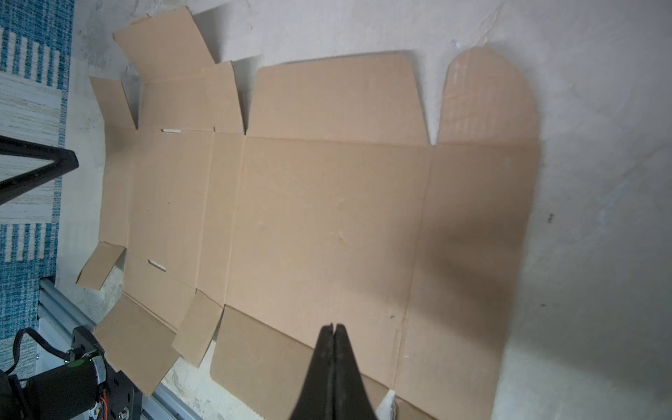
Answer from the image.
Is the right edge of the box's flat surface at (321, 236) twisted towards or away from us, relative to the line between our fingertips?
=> Towards.
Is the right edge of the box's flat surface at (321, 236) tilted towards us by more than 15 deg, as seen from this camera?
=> Yep.
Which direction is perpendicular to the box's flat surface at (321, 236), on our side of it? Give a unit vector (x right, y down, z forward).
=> [-0.45, 0.00, -0.89]
